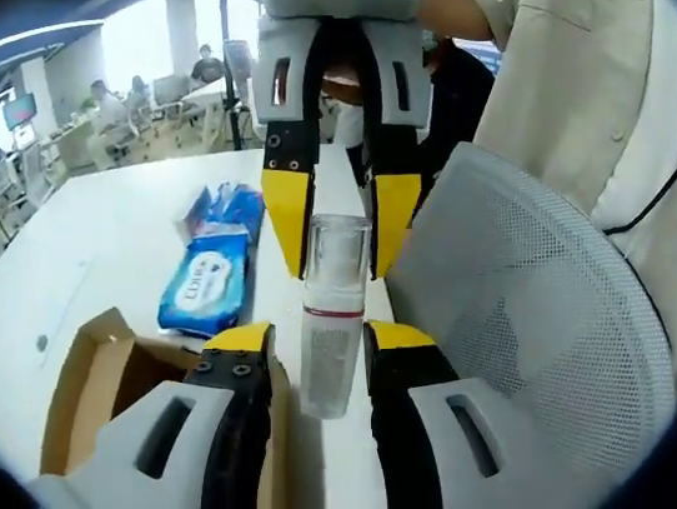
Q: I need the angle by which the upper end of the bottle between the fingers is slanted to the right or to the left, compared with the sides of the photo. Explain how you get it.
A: Ends: upper (341, 215); lower (323, 417)
Result: 5° right
